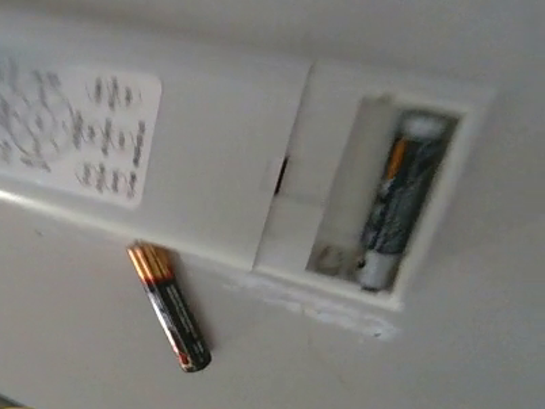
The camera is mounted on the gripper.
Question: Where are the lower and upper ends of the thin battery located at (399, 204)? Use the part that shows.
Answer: (368, 290) and (431, 111)

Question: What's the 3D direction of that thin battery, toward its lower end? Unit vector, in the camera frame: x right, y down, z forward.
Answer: [-0.23, 0.94, 0.25]

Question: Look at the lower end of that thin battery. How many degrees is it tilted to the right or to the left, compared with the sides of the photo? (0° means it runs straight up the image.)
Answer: To the left by 19 deg

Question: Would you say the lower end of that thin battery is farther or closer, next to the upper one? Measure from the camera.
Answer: Farther

